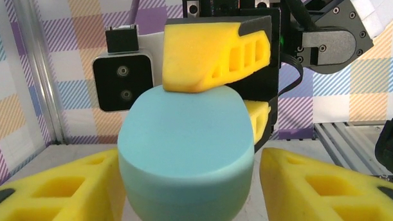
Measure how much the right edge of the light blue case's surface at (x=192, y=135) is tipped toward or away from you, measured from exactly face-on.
2 degrees toward
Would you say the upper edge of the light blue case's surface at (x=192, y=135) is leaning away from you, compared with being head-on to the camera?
Yes
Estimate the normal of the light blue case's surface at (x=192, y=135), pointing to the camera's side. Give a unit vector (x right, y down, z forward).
(-0.02, -0.80, -0.60)
